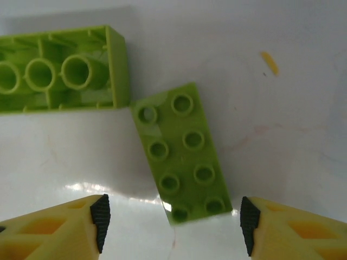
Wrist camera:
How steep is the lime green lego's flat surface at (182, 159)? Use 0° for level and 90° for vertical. 2°
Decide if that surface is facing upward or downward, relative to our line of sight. down
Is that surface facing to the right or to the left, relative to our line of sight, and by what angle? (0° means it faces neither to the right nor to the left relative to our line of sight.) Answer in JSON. {"direction": "left", "degrees": 5}
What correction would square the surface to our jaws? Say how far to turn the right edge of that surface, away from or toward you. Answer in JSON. {"turn": "away", "degrees": 7}
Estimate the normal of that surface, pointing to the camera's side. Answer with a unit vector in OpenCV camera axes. x=-0.12, y=0.13, z=-0.98
